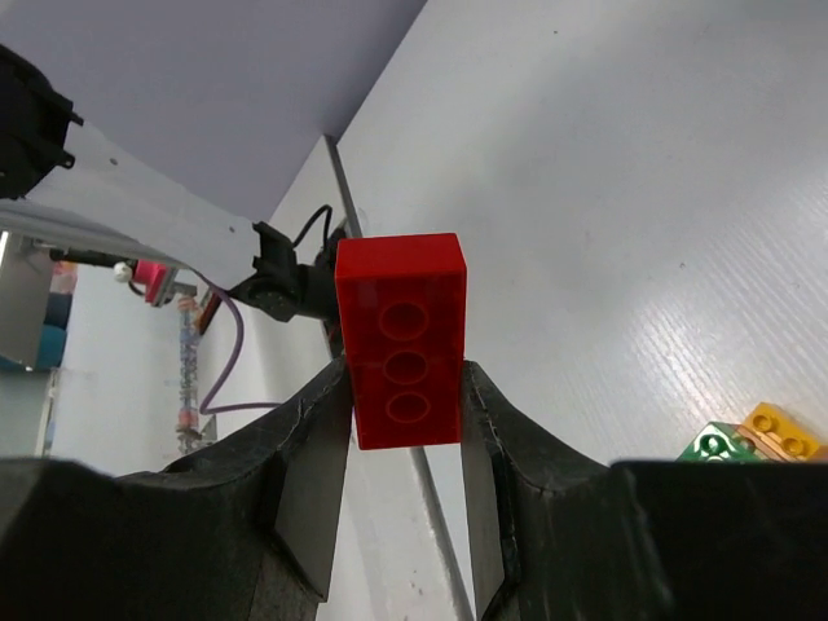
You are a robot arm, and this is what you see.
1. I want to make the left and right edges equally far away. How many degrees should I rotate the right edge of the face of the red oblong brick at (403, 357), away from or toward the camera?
Turn it toward the camera by 5 deg
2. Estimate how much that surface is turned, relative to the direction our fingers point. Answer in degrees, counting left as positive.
-7
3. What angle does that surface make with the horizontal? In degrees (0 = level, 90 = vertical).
71 deg
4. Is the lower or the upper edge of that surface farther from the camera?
Lower
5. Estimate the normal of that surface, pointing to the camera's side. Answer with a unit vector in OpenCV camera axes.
(0.08, 0.55, -0.83)
